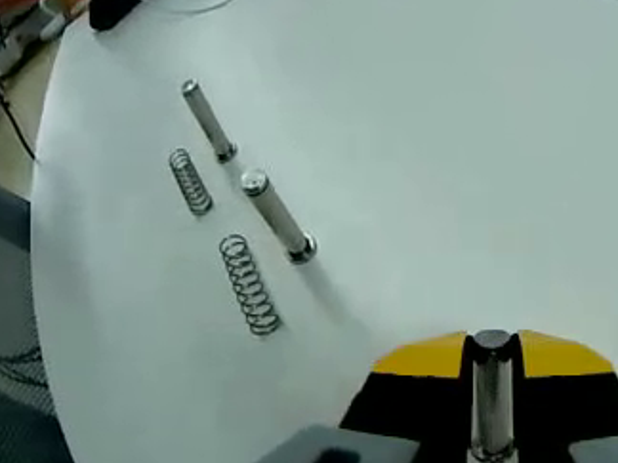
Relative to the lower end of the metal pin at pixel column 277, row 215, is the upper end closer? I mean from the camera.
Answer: yes
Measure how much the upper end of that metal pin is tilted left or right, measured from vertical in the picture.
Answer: 36 deg left
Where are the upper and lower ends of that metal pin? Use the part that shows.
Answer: column 246, row 171 and column 309, row 258
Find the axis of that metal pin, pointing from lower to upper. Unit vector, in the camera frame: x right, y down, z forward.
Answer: x=-0.33, y=-0.48, z=-0.81
